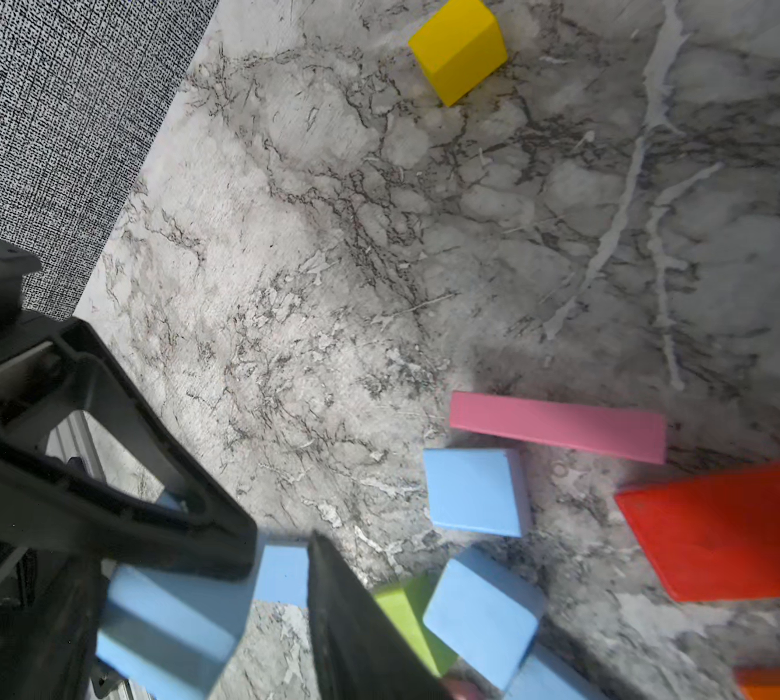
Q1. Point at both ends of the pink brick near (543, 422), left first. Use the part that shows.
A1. (450, 407) and (666, 443)

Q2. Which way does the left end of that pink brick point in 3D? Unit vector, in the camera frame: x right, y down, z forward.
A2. x=-0.91, y=-0.07, z=0.40

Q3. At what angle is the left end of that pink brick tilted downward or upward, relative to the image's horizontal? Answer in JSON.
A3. {"direction": "up", "degrees": 9}

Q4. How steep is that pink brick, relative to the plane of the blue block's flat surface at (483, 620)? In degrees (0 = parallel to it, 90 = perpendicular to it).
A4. 1°.

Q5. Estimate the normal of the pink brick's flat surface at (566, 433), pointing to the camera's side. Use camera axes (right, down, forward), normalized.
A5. x=-0.39, y=-0.13, z=-0.91

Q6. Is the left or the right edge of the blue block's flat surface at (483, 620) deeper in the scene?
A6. Left.

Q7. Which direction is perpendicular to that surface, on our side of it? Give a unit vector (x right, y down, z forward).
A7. x=-0.37, y=-0.14, z=-0.92

